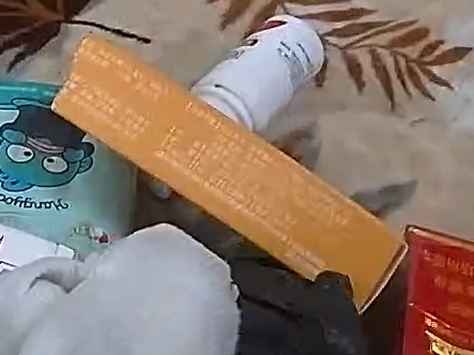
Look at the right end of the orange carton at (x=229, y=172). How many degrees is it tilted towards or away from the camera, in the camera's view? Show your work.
Ends: right (x=388, y=278); left (x=64, y=71)
Axis, left to right (right, down, forward): x=0.84, y=0.54, z=-0.01
Result: 1 deg towards.
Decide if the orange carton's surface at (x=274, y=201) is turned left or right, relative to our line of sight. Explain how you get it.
Normal (right, down, forward): x=0.12, y=-0.15, z=-0.98
Result: Right.
